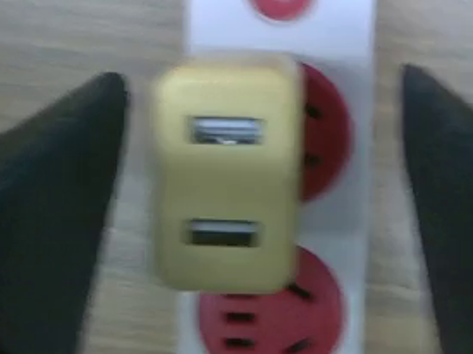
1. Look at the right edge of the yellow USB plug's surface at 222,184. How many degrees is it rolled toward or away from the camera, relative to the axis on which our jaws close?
1 deg away from the camera.
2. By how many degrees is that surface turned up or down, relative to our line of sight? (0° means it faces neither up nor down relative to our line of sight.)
15 deg down.
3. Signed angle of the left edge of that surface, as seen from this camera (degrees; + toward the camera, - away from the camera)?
-5
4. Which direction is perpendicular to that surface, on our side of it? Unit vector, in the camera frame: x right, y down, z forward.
[-0.06, 0.24, -0.97]
